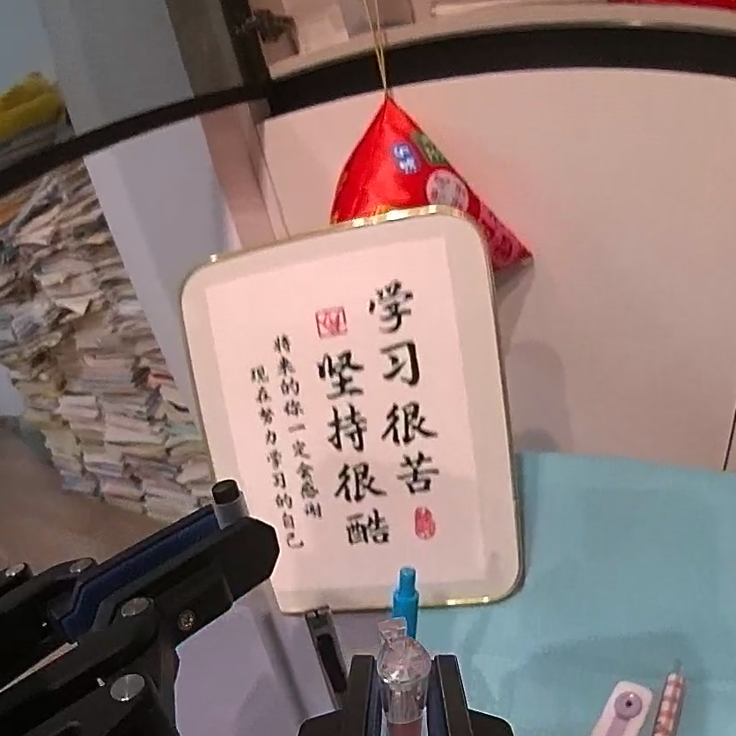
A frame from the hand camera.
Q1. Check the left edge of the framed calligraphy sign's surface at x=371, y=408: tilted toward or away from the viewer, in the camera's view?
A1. Away from the viewer

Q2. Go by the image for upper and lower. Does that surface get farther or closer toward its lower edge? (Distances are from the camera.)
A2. Farther

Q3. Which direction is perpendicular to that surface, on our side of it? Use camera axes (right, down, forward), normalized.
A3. (-0.21, 0.07, -0.97)

